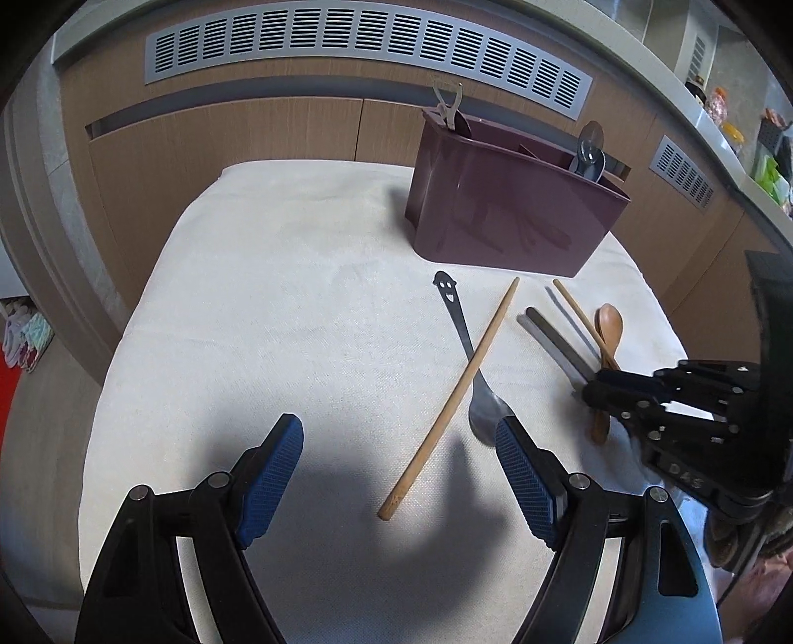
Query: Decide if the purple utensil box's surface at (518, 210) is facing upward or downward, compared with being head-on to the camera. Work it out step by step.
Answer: Normal (right, down, forward): x=0.12, y=0.80, z=-0.59
Result: down
